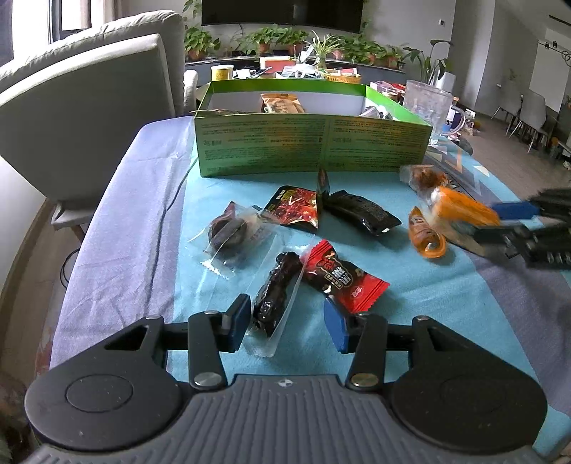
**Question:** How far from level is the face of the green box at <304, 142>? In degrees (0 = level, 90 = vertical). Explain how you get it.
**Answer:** Normal (right, down, forward): (0.16, 0.69, -0.71)
Up: (0.06, -0.74, -0.67)
Result: 89°

